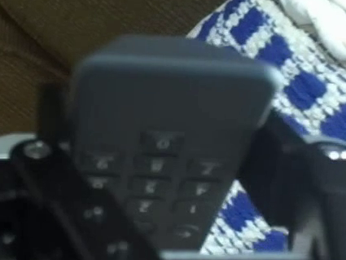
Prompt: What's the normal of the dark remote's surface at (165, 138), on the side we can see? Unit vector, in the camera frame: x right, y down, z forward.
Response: (0.16, 0.63, -0.76)

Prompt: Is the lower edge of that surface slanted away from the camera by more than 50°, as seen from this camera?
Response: no

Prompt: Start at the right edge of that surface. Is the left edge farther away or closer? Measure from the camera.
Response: closer

